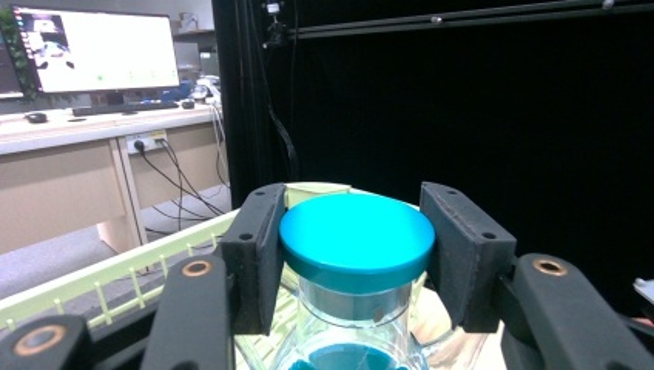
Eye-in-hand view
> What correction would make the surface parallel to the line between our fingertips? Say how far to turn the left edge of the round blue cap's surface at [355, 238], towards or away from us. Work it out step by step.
Normal (right, down, forward): x=0.01, y=-0.93, z=-0.37
Line between the fingertips: x=1.00, y=0.00, z=0.00
Result: Turn it away from us by 1°.
